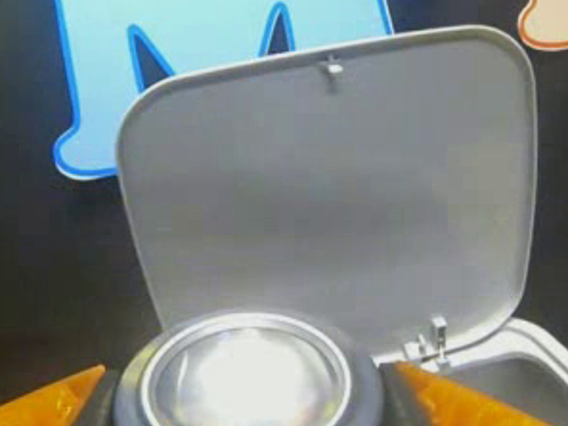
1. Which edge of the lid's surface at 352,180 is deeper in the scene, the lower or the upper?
lower
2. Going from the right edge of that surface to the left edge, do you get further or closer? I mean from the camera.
closer
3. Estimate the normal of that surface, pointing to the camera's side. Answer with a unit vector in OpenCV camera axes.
[0.19, 0.46, -0.87]
